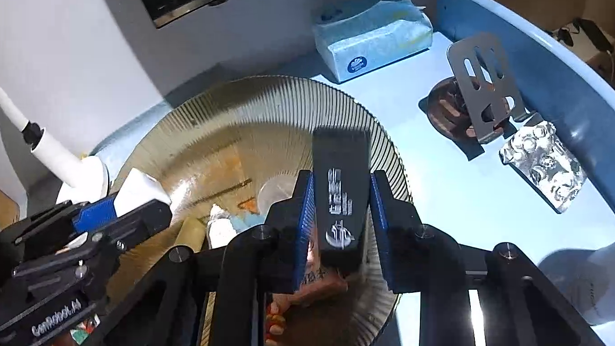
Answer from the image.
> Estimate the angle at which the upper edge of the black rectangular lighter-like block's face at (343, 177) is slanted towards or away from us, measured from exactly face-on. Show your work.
Normal (right, down, forward): (-0.10, -0.06, -0.99)
Result: Away from us by 3°.
